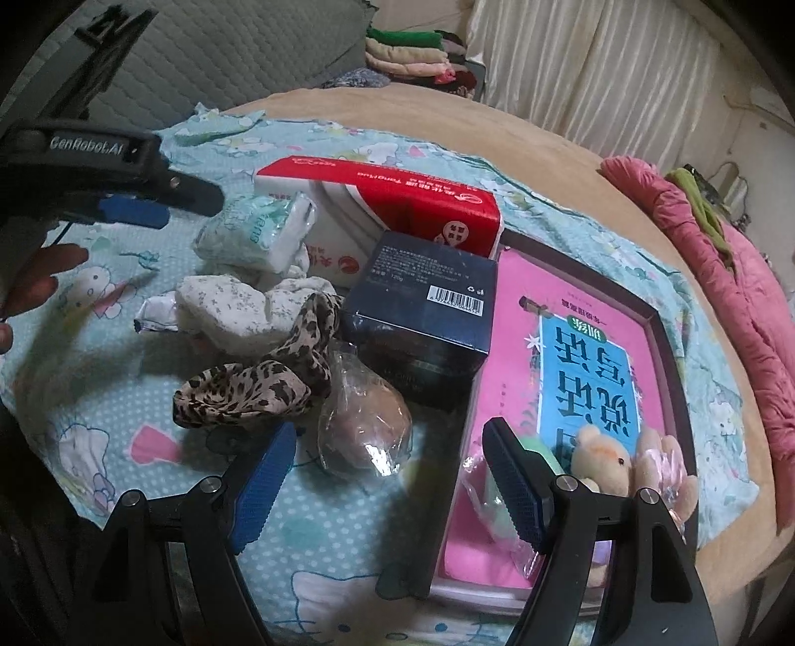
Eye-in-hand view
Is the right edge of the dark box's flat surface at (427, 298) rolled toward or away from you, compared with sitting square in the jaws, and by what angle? 7 degrees away
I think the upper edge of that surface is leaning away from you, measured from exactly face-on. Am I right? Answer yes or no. Yes
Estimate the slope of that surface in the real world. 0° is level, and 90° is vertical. 3 degrees
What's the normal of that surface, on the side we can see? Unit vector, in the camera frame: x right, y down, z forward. x=0.13, y=-0.61, z=-0.78
